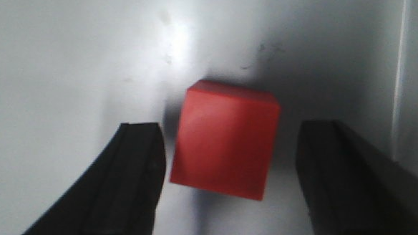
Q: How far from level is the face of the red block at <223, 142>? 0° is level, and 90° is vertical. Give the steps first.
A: Normal (right, down, forward): [-0.11, 0.15, -0.98]
Up: [-0.10, 0.19, -0.98]
Result: 2°
